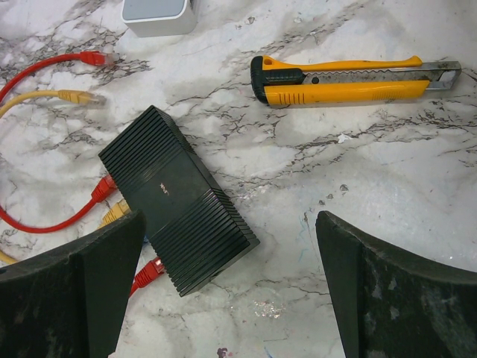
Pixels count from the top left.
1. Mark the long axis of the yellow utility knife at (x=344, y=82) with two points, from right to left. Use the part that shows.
(x=459, y=79) and (x=251, y=84)
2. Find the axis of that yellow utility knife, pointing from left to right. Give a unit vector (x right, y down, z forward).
(0.96, 0.06, -0.28)
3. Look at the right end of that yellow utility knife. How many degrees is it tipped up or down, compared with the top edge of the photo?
Up by 1°.
